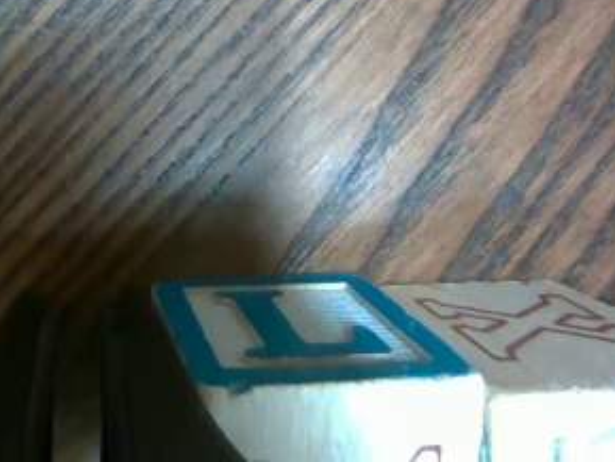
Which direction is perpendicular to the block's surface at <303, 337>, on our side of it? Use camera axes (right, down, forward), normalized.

x=0.08, y=-0.94, z=-0.33

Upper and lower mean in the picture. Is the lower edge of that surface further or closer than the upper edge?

closer

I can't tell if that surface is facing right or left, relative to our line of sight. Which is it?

right

